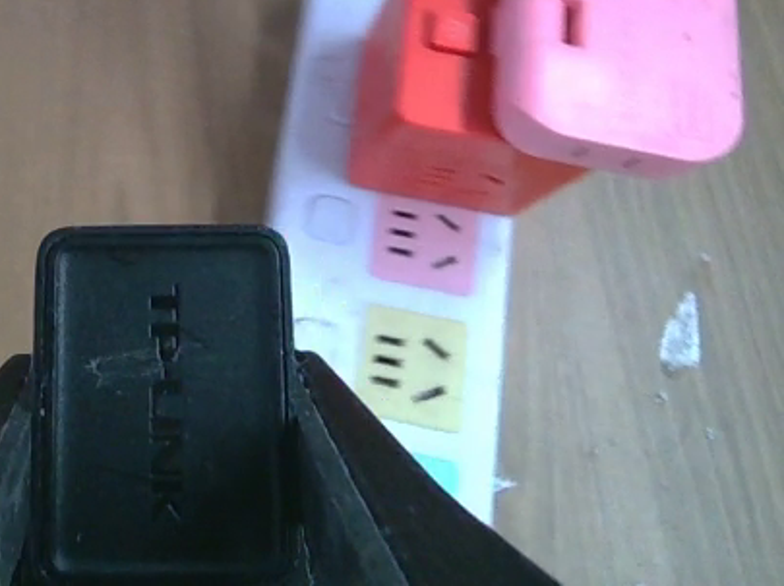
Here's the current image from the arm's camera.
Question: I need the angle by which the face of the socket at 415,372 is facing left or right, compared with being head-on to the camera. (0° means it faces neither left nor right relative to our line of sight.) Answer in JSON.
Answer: {"direction": "right", "degrees": 17}

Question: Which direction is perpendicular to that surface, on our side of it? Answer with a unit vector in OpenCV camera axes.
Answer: (0.26, -0.17, -0.95)

